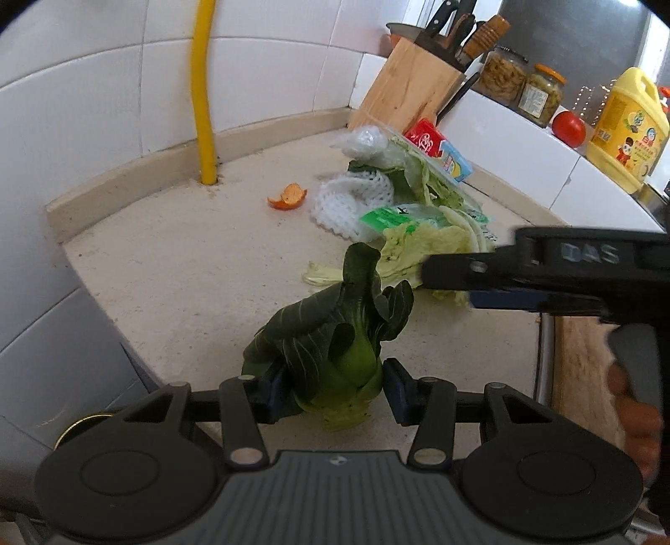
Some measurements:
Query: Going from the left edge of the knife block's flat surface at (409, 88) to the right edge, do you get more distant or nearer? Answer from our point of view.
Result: Nearer.
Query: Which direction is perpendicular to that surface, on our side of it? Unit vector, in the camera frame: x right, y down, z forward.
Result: x=-0.49, y=0.50, z=-0.71
